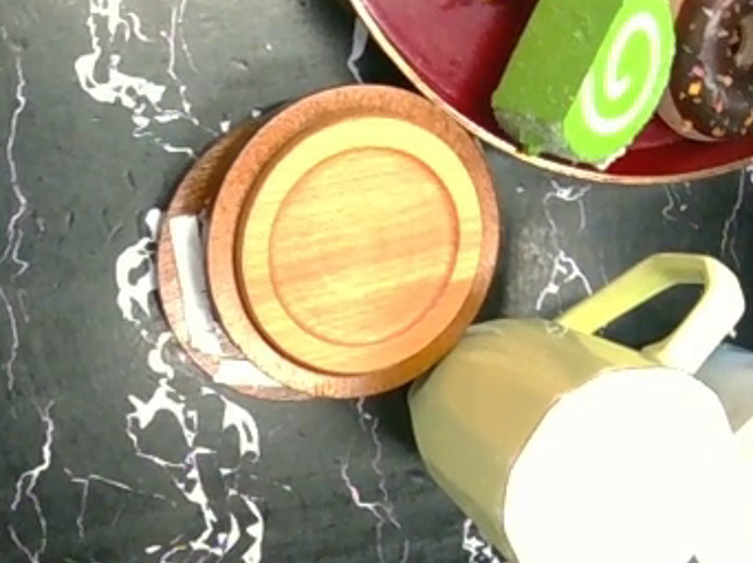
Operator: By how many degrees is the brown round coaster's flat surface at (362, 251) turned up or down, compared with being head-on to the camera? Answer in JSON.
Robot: {"direction": "down", "degrees": 11}
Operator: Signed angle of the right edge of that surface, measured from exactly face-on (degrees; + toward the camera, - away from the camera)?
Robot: -20
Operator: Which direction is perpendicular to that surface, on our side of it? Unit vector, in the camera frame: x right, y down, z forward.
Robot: (0.35, 0.20, -0.91)
